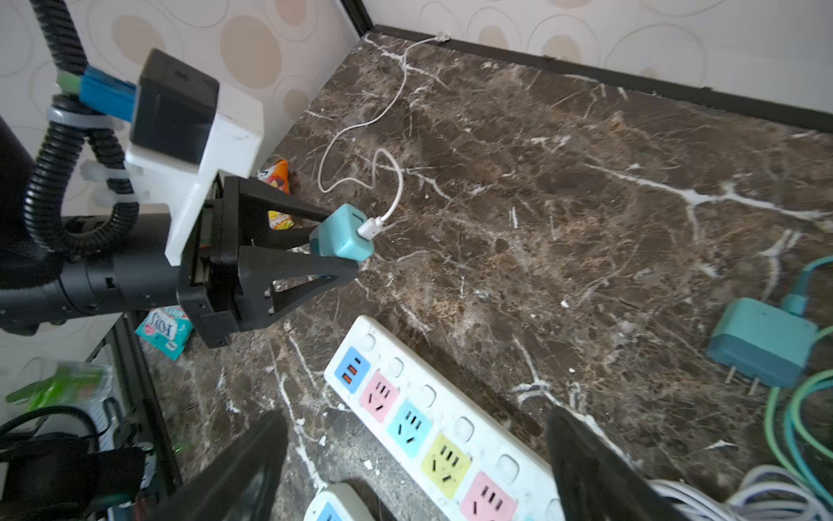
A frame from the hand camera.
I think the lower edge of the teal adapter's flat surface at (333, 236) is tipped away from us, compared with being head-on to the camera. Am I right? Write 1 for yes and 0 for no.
0
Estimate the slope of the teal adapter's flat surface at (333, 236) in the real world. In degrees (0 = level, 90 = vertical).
11°
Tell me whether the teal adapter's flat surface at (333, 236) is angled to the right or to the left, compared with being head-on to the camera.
to the left
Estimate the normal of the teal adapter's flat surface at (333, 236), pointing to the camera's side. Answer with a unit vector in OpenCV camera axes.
[-0.55, -0.31, -0.78]
